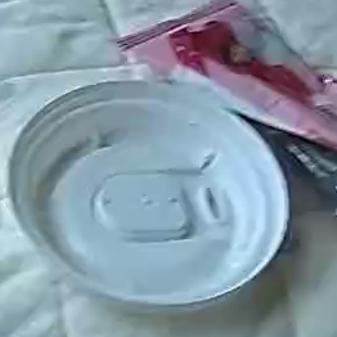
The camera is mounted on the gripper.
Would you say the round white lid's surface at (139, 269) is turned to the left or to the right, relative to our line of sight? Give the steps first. Normal (right, down, forward): (0.17, -0.63, -0.75)
Result: to the right
